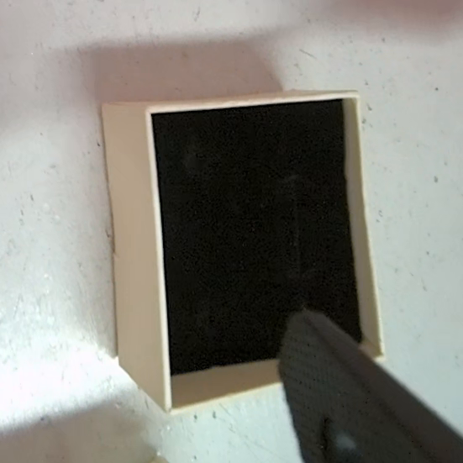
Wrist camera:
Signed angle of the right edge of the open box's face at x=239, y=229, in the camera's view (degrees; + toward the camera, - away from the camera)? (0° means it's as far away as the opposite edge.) -32
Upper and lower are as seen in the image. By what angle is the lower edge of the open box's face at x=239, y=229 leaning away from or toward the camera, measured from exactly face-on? Away by 14°
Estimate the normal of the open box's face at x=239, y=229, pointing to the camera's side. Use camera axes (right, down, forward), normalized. (0.50, 0.21, -0.84)
